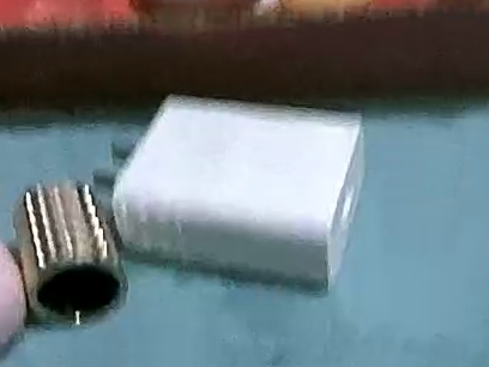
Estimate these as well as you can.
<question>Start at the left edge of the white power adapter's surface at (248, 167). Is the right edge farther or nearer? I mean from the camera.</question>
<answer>nearer</answer>
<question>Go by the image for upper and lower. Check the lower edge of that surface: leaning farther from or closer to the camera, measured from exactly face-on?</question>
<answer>closer to the camera</answer>
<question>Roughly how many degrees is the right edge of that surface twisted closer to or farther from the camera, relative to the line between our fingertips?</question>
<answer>closer to the camera by 5°</answer>
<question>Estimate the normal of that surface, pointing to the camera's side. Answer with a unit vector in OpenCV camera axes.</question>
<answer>[-0.10, -0.71, -0.70]</answer>
